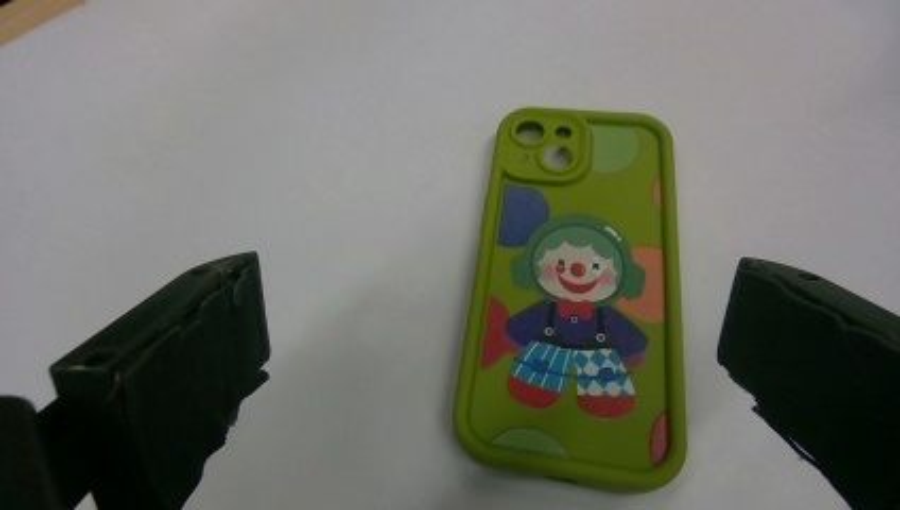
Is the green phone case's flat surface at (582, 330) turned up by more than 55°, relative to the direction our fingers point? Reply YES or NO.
NO
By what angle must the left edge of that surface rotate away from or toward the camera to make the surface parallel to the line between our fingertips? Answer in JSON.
{"turn": "toward", "degrees": 6}
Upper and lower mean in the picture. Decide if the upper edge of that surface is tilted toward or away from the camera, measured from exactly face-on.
away
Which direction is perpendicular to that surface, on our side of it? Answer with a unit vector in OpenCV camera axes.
x=-0.11, y=-0.44, z=-0.89
